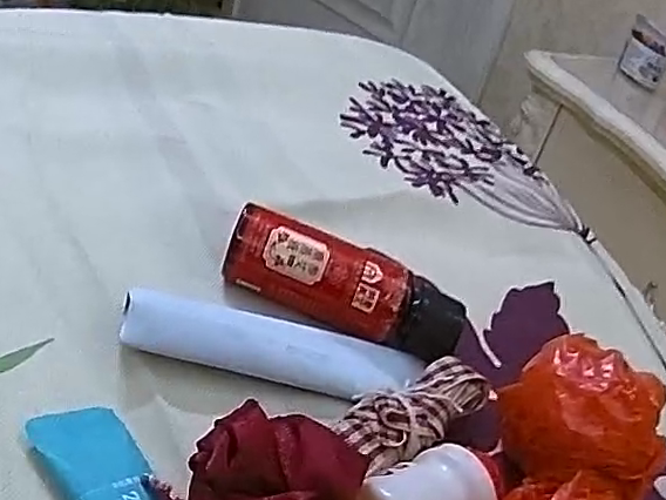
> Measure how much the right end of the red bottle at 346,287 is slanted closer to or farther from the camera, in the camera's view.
farther by 8°
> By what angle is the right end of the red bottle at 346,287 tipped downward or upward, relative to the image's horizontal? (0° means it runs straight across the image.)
down by 25°
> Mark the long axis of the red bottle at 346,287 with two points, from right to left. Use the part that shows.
458,341 and 231,237
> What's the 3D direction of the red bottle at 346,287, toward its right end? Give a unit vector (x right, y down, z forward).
x=0.92, y=0.38, z=0.10
